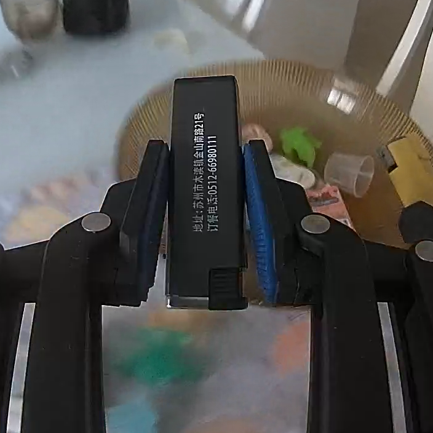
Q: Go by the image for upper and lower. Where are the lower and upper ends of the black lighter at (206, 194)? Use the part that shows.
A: (206, 311) and (206, 75)
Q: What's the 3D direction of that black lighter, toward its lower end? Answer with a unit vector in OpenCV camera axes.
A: x=0.02, y=0.94, z=-0.34
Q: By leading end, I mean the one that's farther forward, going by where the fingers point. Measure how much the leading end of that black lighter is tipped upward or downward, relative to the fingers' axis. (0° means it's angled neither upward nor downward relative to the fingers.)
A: 30° up
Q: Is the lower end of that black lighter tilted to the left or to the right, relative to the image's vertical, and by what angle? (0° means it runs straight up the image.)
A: 0°
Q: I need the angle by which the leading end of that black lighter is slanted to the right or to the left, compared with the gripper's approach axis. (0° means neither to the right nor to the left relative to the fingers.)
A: 0°
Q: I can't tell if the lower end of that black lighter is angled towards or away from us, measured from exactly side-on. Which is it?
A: Towards
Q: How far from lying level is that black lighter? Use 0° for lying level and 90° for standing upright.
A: 16°
